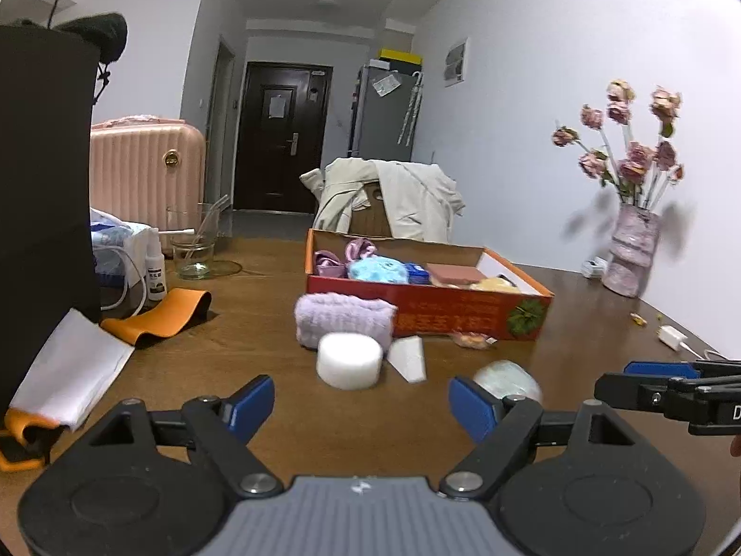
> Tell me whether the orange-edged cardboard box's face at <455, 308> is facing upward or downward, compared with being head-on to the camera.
Down
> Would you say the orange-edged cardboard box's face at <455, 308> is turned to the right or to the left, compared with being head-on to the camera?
Right
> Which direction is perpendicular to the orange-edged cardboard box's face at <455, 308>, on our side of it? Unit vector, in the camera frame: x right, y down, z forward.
x=0.14, y=0.39, z=-0.91
